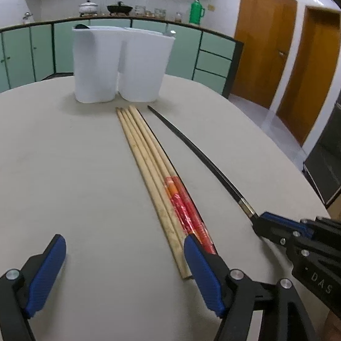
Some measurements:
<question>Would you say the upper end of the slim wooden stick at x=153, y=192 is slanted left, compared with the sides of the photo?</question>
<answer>Yes</answer>
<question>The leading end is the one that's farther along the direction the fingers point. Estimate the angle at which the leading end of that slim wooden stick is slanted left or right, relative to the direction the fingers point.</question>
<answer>16 degrees left</answer>
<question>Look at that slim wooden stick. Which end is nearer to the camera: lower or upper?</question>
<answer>Lower</answer>
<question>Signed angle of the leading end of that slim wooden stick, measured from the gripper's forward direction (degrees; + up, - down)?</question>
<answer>35</answer>
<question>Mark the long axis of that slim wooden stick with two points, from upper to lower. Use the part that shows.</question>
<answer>x=116, y=108 and x=186, y=278</answer>
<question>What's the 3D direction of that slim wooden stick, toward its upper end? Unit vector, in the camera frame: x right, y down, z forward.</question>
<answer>[-0.37, -0.69, 0.62]</answer>
